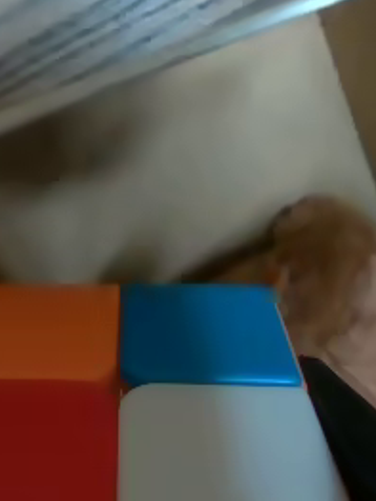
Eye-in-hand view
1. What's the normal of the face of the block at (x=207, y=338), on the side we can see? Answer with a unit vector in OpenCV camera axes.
(0.07, -0.84, -0.54)
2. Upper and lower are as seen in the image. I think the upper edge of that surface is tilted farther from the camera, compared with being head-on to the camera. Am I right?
Yes.
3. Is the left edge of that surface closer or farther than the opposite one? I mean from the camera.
Closer.
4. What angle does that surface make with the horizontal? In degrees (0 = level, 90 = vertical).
73 deg.
